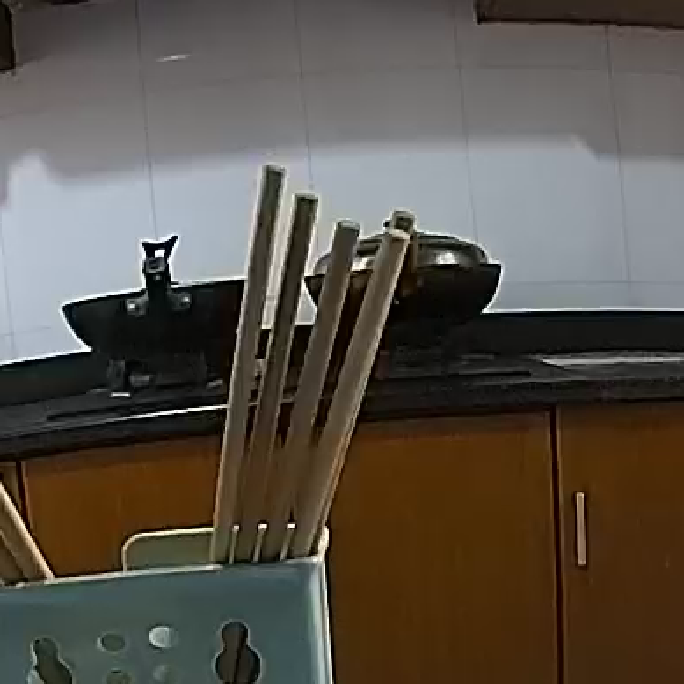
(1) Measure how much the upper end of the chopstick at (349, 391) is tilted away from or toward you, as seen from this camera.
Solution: Toward me by 25 deg
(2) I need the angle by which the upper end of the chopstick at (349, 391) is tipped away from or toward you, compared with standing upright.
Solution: Toward me by 23 deg
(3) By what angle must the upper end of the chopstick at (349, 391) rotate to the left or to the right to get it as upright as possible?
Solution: Turn it to the left by 20 deg
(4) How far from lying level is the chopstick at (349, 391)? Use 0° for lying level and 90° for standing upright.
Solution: 61 deg
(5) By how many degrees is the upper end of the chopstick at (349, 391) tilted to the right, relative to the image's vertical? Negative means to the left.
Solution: 17
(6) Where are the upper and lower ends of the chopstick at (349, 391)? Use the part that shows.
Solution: (401, 225) and (298, 559)
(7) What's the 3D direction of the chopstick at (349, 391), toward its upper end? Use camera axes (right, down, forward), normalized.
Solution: (0.26, -0.89, -0.37)
